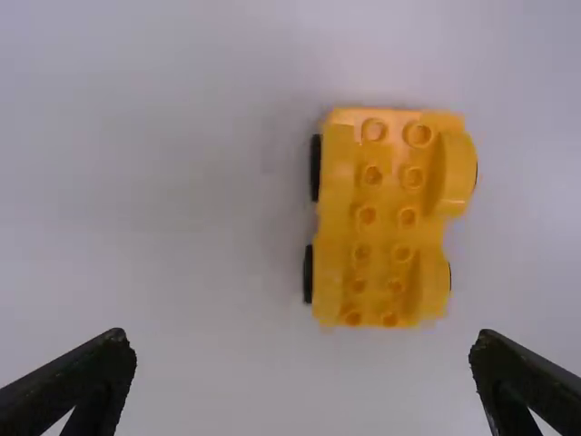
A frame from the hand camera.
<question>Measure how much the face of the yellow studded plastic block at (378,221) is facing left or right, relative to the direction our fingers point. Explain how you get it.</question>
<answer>Normal (right, down, forward): [0.00, 0.35, -0.94]
Fingers: [0.02, -0.43, 0.90]
Result: Right by 1°</answer>
